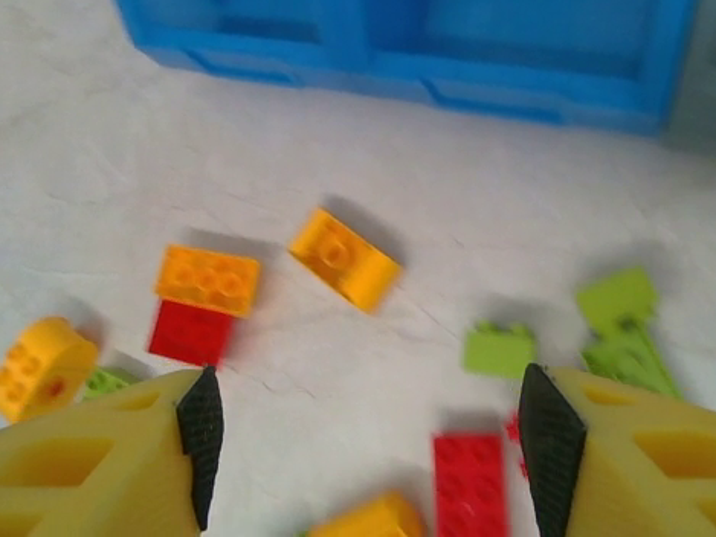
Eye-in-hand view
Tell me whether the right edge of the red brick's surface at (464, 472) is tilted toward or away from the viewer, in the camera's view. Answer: toward the viewer
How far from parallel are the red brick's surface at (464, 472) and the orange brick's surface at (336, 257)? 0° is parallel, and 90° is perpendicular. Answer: 6°
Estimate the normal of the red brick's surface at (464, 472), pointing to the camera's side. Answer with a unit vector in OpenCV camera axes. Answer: x=-0.30, y=-0.17, z=-0.94
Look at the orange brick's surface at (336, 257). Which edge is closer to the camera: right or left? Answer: the right edge
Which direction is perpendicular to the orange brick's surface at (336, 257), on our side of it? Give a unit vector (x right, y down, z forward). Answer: x=-0.39, y=-0.14, z=-0.91
